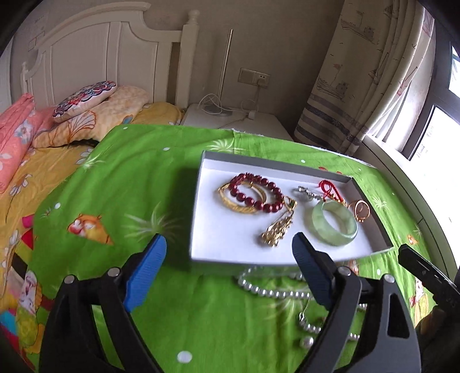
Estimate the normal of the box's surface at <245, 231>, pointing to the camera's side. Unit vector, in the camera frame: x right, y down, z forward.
[0.18, -0.68, -0.71]
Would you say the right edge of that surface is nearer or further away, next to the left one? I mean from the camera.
Further away
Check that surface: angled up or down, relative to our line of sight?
Up
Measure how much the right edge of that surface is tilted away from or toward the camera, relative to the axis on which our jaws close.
9 degrees away from the camera
